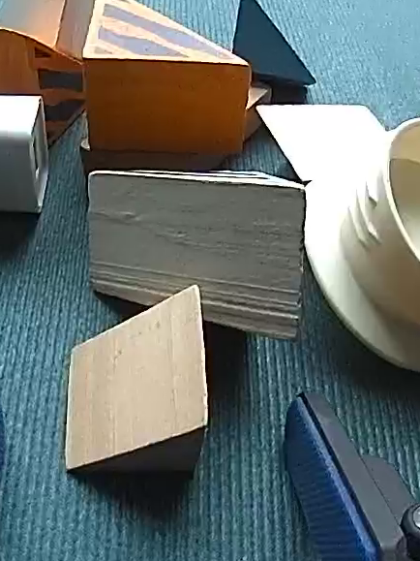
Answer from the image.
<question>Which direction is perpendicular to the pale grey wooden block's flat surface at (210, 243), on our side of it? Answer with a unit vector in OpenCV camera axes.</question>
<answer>(-0.52, 0.18, -0.83)</answer>
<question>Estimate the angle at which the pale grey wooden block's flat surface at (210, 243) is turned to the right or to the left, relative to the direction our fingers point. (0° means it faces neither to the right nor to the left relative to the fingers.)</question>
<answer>39 deg left</answer>
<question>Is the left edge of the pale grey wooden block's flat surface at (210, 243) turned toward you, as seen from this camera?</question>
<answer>nope</answer>
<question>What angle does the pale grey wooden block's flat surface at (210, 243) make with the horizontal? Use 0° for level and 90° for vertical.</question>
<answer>58 deg</answer>
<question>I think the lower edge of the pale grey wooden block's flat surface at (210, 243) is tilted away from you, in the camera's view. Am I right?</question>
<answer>yep</answer>
